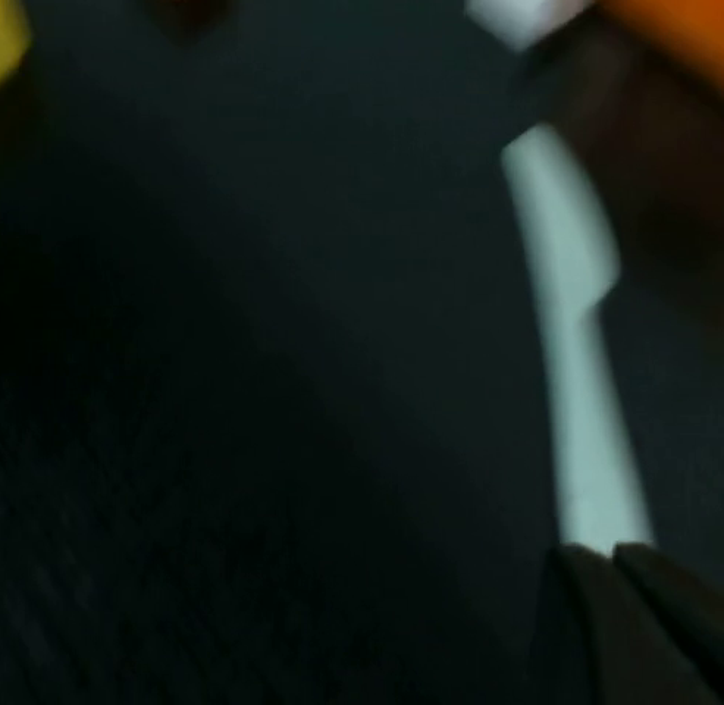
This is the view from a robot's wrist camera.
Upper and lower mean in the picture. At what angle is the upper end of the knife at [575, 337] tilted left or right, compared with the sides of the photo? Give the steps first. Ends: upper [549, 123]; lower [604, 553]
Result: left by 7°
